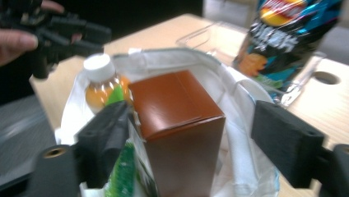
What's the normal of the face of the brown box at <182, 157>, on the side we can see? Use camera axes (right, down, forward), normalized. [0.30, 0.58, -0.76]
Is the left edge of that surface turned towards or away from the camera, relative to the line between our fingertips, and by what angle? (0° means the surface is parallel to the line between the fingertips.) towards the camera by 17 degrees
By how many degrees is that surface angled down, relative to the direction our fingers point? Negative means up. 19
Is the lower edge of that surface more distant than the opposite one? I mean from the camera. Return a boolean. true
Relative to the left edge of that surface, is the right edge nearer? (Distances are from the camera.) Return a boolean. false
